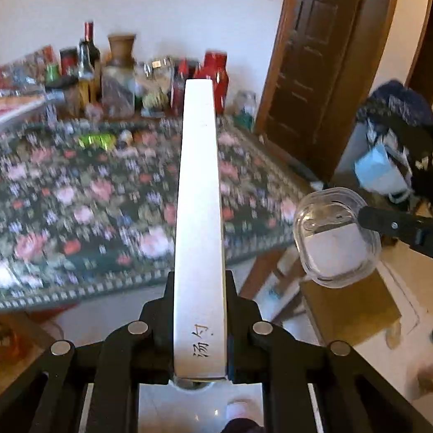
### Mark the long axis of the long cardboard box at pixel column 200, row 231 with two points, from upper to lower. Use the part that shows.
column 201, row 78 and column 199, row 382

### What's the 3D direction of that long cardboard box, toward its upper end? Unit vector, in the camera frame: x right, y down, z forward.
[-0.02, -0.89, 0.46]

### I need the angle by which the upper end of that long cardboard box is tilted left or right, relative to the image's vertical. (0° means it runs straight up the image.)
0°

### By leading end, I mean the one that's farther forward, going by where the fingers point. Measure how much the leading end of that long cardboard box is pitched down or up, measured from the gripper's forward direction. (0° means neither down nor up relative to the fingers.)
up by 47°

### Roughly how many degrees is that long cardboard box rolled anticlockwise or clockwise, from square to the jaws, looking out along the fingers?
0°

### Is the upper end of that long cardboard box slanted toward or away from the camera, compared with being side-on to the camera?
away from the camera

